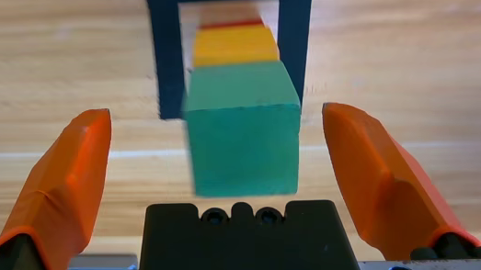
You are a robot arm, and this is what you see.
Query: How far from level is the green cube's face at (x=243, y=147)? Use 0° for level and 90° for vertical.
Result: 3°
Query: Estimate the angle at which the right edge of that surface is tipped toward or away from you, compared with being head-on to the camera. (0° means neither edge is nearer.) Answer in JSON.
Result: {"direction": "away", "degrees": 5}
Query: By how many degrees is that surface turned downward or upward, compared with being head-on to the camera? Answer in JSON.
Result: {"direction": "down", "degrees": 31}
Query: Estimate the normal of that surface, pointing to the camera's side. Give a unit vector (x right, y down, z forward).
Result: (0.07, 0.48, -0.88)
